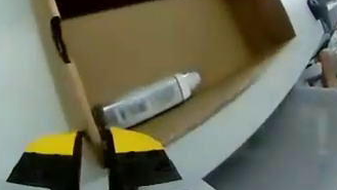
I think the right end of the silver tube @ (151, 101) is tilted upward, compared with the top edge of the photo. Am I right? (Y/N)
Y
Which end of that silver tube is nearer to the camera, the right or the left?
Left
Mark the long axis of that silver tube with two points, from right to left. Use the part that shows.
(200, 76) and (101, 123)
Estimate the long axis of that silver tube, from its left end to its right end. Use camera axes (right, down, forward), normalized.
[0.75, -0.37, 0.55]
